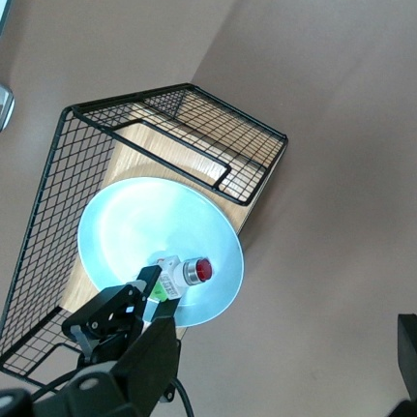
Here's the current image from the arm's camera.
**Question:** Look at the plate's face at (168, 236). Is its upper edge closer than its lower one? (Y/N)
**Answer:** Y

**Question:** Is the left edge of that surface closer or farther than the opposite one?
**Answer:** farther

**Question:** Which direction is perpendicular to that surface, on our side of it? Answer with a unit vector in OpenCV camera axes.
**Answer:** [-0.34, 0.38, -0.86]

